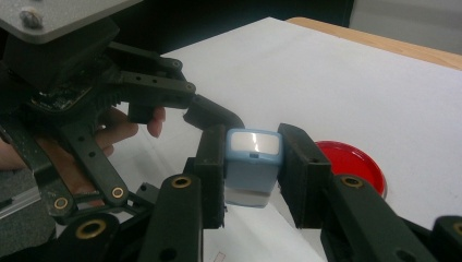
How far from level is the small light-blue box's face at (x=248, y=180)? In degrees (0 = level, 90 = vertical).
90°
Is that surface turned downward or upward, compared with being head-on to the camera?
down
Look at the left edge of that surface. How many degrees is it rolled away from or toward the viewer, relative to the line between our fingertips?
0°
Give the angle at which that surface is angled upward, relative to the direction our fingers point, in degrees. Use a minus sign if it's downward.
-24
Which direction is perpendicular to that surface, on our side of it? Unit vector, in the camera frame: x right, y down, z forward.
x=0.00, y=0.66, z=-0.75
